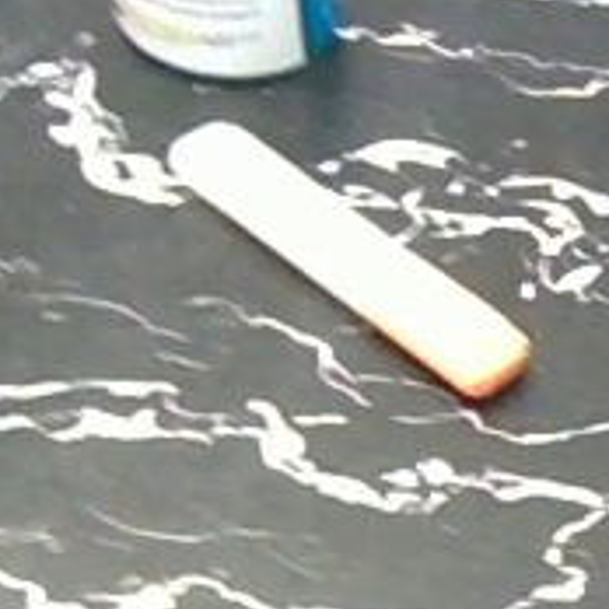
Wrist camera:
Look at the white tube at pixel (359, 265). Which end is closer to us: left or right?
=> The right end
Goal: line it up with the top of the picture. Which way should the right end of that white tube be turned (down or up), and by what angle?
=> Turn it up by 37 degrees
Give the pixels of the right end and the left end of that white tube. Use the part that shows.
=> (517, 383) and (184, 134)
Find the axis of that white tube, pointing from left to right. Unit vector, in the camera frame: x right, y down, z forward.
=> x=0.62, y=0.50, z=-0.60
